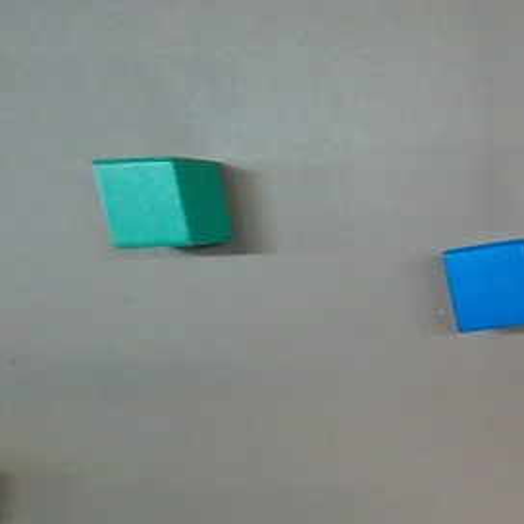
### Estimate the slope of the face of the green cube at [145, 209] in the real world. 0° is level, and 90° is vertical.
1 degree.

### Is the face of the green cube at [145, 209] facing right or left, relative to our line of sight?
Left.

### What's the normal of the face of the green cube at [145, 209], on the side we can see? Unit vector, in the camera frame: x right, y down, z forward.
x=-0.45, y=0.07, z=-0.89

